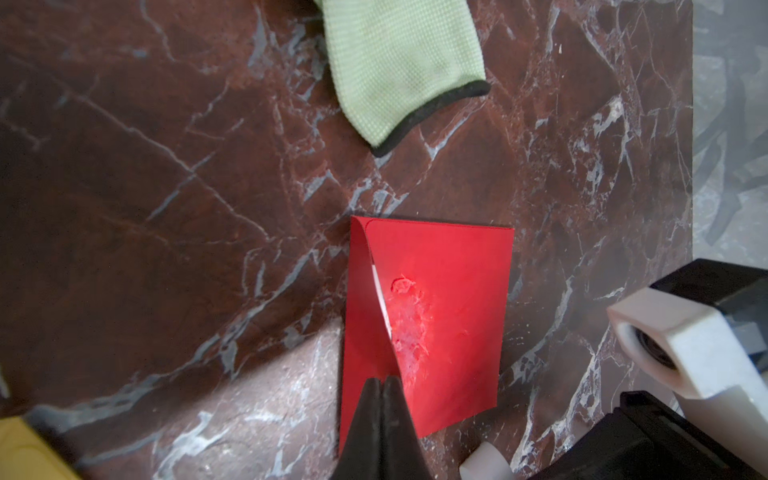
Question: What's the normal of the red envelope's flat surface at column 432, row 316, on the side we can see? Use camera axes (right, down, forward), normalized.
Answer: x=0.49, y=0.10, z=-0.87

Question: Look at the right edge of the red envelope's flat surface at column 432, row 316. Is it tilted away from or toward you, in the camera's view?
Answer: away

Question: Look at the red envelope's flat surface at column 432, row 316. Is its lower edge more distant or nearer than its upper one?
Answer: more distant

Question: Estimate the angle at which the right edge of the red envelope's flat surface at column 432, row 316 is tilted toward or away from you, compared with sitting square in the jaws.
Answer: away by 29°

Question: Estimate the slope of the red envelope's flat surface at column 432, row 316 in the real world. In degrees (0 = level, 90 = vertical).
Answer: 1°

